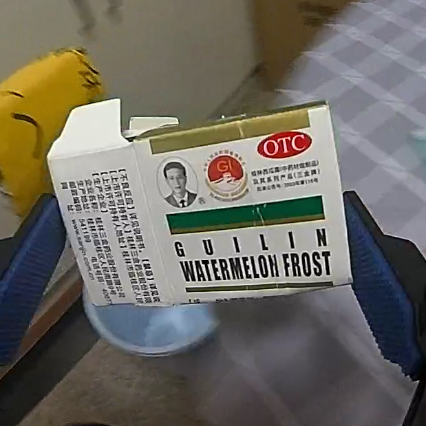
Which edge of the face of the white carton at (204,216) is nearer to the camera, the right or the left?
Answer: right
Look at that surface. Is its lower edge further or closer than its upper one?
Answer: further
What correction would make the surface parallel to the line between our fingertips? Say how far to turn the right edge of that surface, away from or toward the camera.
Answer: turn it 13° away from the camera
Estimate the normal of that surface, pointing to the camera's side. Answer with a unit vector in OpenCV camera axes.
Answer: [-0.19, 0.36, -0.91]
